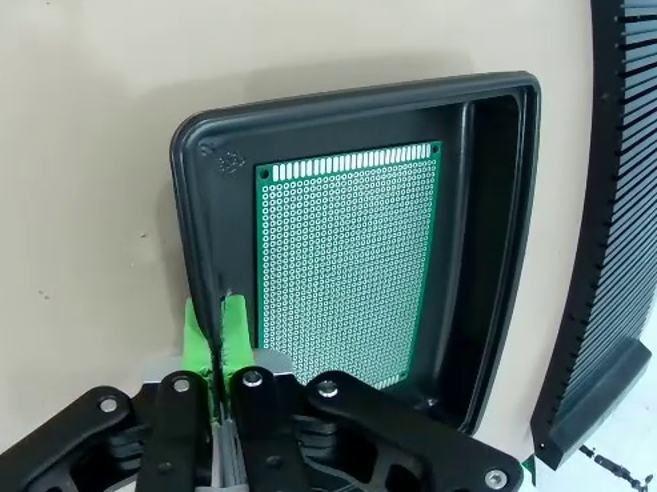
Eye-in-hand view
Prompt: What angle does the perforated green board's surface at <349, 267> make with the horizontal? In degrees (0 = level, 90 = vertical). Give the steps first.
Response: Normal (right, down, forward): (0.49, 0.41, -0.77)
Up: (0.54, 0.38, -0.75)
Result: 3 degrees.

